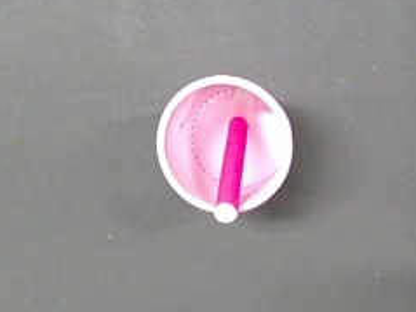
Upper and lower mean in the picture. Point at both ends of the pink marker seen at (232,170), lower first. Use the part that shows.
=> (224,222) and (240,117)
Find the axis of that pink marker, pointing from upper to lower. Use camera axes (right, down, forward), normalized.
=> x=-0.13, y=0.67, z=-0.73
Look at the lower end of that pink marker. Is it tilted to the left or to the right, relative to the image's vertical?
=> left
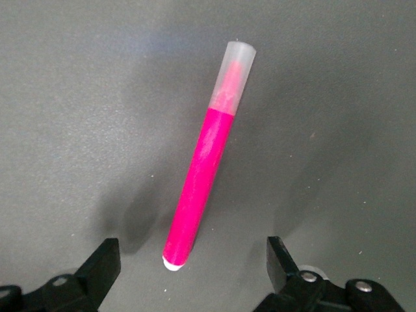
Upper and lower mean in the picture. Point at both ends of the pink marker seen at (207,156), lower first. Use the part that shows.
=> (170,269) and (244,43)
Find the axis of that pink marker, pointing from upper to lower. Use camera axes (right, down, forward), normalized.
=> x=-0.31, y=0.94, z=0.11
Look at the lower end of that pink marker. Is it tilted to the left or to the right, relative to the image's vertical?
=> left
